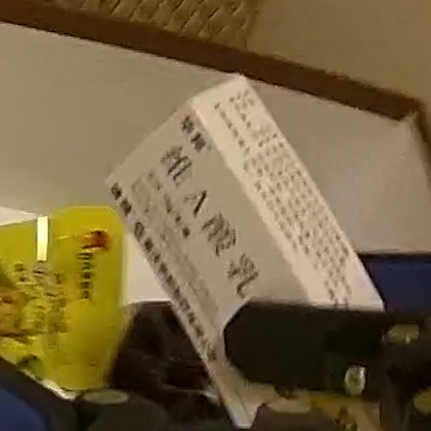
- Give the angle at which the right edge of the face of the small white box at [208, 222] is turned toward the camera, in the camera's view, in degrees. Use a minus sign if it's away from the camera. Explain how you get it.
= Normal (right, down, forward): x=-0.56, y=0.25, z=-0.79
Result: 36
